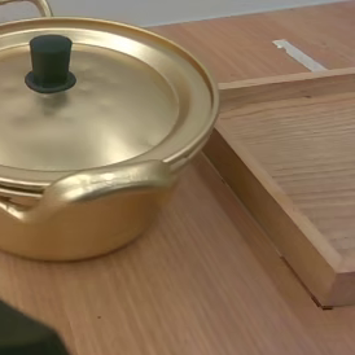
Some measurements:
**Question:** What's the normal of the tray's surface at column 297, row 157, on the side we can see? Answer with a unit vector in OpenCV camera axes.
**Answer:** (0.14, -0.74, -0.65)

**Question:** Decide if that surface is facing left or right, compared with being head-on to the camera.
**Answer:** Right

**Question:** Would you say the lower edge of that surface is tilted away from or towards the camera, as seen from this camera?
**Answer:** Towards

